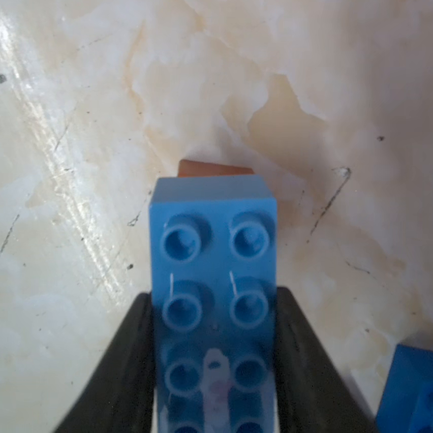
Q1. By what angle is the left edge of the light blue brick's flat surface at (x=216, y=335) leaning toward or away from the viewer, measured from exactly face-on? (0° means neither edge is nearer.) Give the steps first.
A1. Normal (right, down, forward): (0.05, 0.35, -0.94)
Result: Toward by 4 degrees

